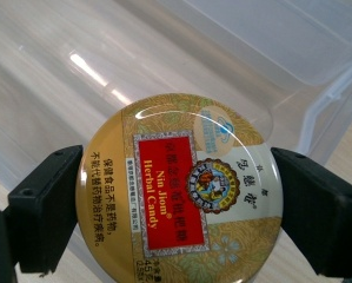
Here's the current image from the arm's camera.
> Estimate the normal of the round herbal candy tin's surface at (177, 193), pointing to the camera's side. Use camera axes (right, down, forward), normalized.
x=0.11, y=-0.20, z=-0.97
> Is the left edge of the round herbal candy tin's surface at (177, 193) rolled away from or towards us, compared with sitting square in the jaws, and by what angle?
0°
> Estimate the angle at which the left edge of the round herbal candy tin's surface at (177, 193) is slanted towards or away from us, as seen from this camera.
Towards us by 6°
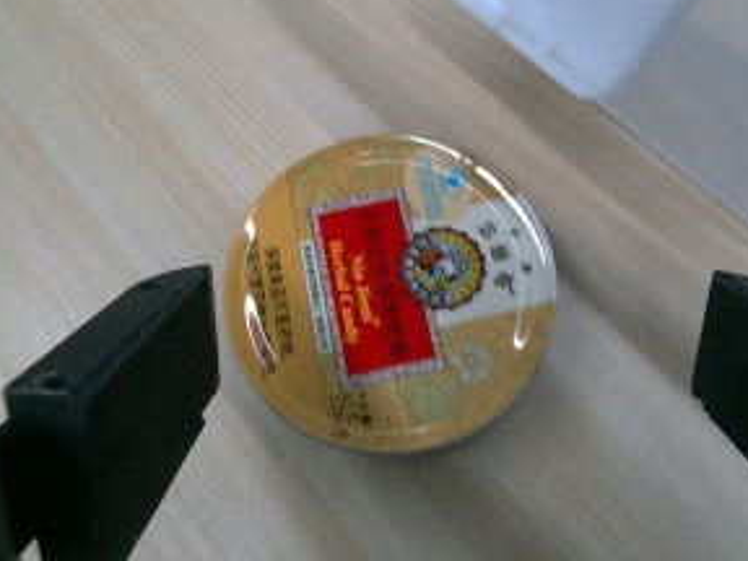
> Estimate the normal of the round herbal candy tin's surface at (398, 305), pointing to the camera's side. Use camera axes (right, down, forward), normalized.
x=-0.07, y=-0.29, z=-0.96
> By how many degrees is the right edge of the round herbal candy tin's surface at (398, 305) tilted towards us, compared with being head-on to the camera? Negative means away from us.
2
